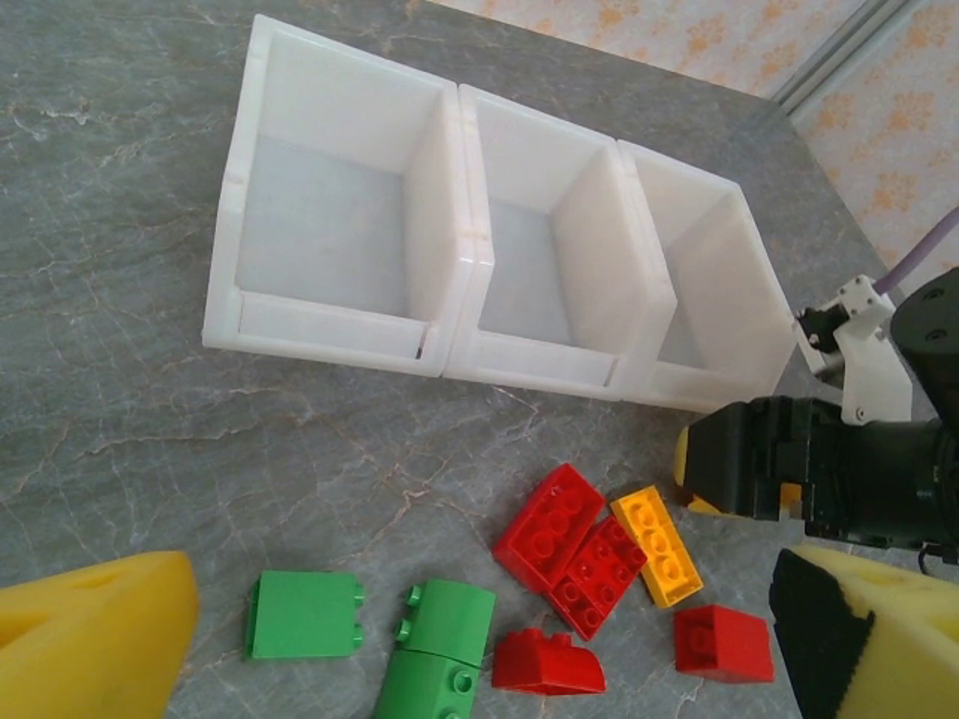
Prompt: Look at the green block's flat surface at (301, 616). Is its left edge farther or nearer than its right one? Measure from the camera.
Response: Nearer.

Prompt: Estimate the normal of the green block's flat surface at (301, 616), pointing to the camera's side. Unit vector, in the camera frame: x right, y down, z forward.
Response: [0.40, -0.45, -0.79]

